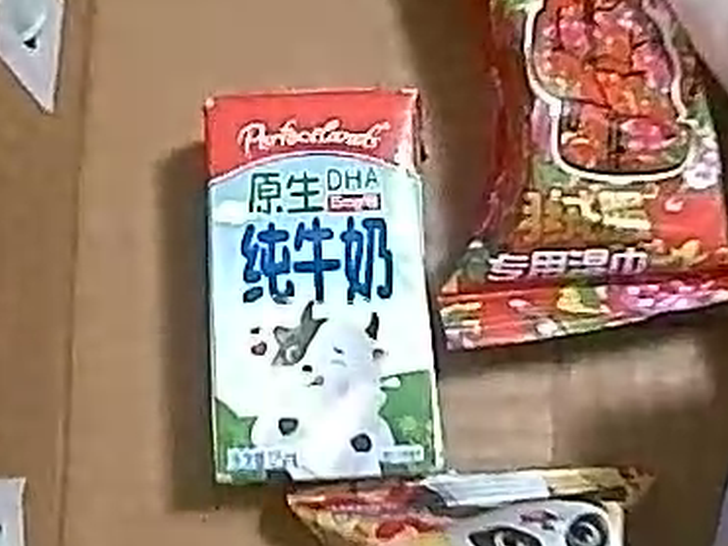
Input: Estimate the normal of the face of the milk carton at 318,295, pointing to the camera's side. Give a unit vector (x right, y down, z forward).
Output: [0.05, -0.17, -0.98]
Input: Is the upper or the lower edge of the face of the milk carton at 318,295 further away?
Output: the upper edge
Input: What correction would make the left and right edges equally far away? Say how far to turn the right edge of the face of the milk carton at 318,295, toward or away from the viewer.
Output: turn it toward the viewer by 1 degree
